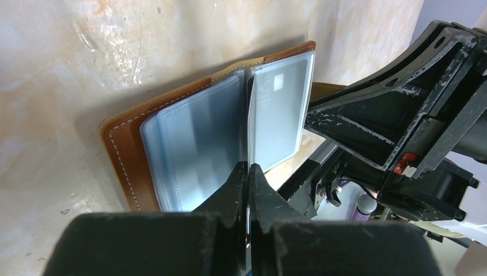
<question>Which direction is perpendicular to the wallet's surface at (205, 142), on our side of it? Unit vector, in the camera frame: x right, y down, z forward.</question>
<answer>(0.73, 0.35, -0.58)</answer>
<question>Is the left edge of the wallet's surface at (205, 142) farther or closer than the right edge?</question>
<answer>Closer</answer>
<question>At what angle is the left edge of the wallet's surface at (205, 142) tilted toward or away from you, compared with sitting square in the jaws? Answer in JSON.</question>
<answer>{"direction": "toward", "degrees": 48}</answer>
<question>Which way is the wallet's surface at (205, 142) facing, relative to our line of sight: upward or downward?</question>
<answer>Down</answer>
